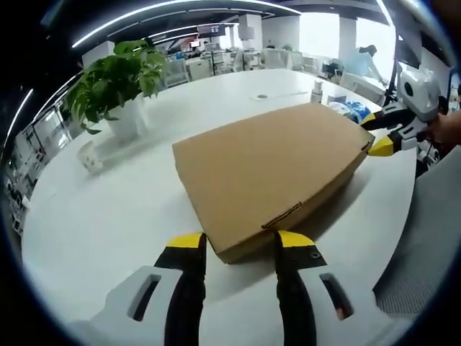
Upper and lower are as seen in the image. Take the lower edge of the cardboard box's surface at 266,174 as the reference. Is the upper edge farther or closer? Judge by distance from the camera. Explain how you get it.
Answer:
Normal (right, down, forward): [-0.10, -0.67, -0.74]
Result: Farther
